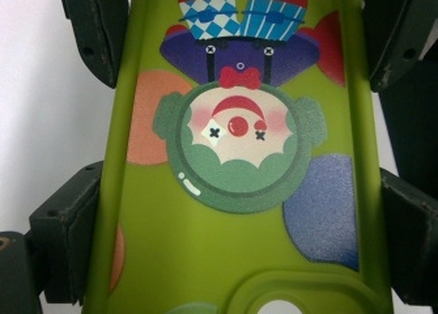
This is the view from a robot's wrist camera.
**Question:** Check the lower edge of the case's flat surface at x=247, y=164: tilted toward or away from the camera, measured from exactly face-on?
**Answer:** Toward.

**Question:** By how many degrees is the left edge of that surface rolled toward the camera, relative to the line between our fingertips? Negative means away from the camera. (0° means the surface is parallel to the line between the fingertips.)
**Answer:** -2

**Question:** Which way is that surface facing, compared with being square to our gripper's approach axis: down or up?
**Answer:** Up.

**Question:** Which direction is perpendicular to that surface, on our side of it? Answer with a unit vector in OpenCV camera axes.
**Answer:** (0.02, -0.26, -0.97)

